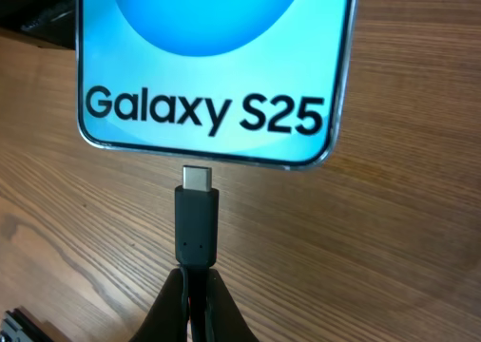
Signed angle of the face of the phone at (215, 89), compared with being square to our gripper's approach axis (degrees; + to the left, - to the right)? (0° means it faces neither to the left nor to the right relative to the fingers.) 19
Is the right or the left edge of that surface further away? the left edge
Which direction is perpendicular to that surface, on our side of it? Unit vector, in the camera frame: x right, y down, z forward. x=-0.19, y=0.15, z=-0.97
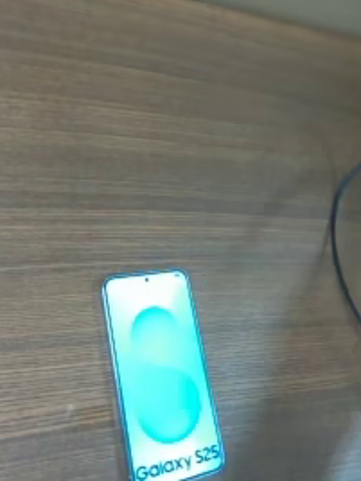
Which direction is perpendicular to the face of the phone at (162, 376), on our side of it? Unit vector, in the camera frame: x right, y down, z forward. x=0.42, y=-0.27, z=-0.87
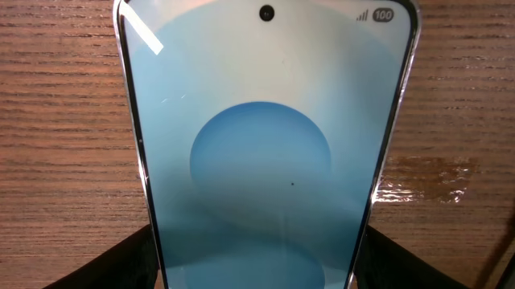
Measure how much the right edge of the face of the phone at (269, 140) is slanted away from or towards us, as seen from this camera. away from us by 3 degrees
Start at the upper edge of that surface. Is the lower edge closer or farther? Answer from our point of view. farther
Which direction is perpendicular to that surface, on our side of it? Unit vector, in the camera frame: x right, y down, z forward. x=0.01, y=0.36, z=-0.93
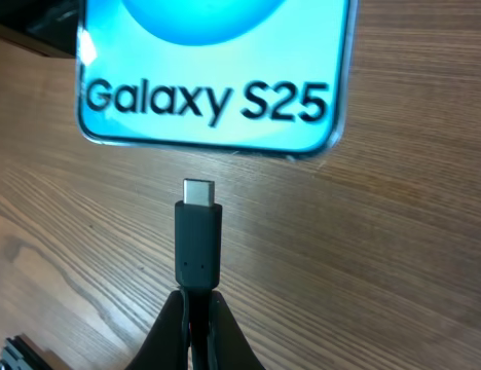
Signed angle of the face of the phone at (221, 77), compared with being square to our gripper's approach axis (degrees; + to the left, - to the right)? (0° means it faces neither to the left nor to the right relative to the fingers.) 19
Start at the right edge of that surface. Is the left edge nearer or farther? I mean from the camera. farther
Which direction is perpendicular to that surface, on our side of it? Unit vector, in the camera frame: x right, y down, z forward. x=-0.19, y=0.03, z=-0.98
